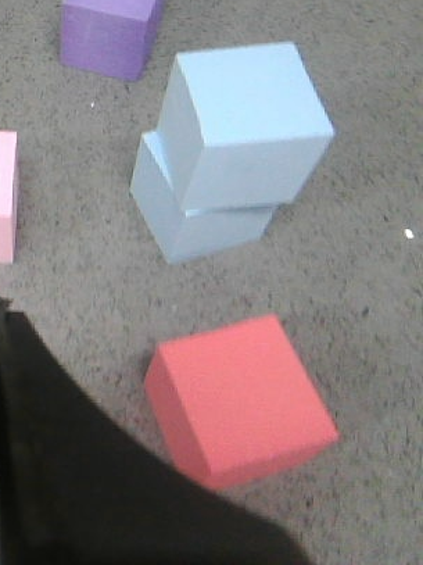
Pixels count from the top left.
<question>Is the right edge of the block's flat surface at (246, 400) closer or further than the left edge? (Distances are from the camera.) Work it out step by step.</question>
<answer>Normal (right, down, forward): x=0.21, y=-0.44, z=-0.87
Result: Further</answer>
